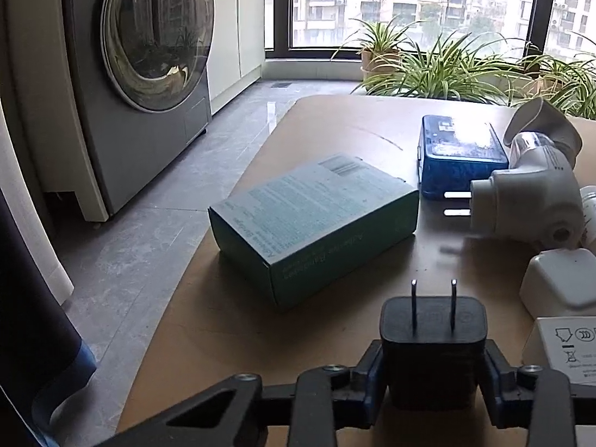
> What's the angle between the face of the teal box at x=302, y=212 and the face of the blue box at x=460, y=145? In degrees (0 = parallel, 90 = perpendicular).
2°.
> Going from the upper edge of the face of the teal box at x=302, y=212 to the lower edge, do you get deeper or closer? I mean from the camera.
Closer.
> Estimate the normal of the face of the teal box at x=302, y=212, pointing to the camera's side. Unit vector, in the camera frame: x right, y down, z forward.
x=-0.09, y=-0.82, z=-0.57
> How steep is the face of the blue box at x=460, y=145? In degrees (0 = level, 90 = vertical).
1°.
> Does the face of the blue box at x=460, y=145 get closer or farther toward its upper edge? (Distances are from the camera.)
Farther.
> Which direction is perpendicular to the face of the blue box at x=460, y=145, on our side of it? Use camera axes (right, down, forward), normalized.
x=-0.12, y=-0.82, z=-0.55
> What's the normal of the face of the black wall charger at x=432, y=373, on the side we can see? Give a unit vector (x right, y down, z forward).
x=-0.29, y=0.48, z=-0.83
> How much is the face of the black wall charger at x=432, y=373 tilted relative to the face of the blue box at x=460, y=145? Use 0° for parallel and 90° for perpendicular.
84°.
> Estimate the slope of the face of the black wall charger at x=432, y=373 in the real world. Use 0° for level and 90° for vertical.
84°.
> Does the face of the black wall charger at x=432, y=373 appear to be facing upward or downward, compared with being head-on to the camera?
Down.
